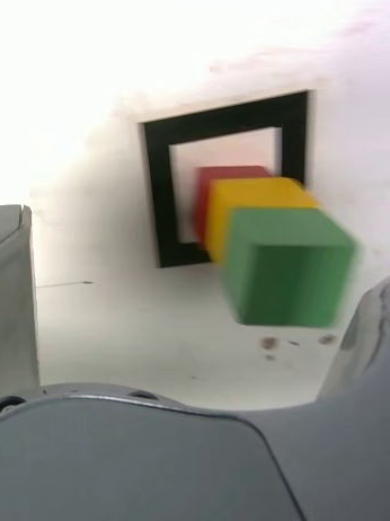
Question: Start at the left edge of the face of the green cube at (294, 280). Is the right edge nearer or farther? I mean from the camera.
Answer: farther

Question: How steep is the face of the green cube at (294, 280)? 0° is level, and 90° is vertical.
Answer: 2°

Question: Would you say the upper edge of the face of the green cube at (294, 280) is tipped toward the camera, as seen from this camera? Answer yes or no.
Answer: yes

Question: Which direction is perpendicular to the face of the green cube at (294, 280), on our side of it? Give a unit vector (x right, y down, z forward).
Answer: (0.12, 0.47, -0.87)

